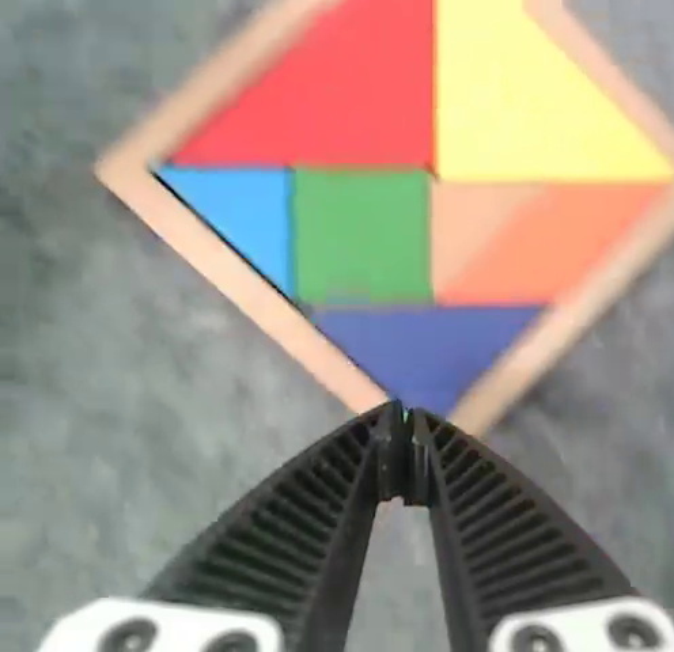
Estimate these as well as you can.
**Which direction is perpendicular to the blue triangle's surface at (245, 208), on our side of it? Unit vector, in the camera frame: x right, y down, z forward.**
x=-0.02, y=0.04, z=-1.00

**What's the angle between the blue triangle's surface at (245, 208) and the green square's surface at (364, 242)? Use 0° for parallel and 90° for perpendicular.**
3 degrees.

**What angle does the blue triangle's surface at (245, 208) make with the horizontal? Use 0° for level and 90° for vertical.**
1 degree.

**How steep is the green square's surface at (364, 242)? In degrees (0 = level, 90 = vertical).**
4 degrees.

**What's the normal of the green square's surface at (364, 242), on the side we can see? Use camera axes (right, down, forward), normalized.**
x=-0.03, y=0.10, z=-0.99

